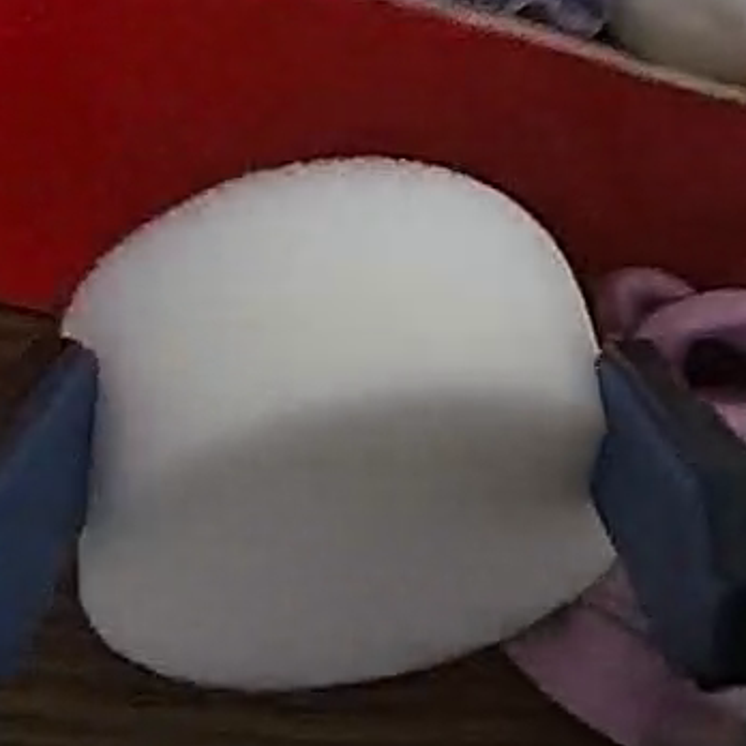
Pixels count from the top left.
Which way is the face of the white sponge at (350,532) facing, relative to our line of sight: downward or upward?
Down

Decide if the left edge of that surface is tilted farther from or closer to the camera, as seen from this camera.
Closer

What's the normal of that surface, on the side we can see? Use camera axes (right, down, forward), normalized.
[0.11, 0.73, -0.68]

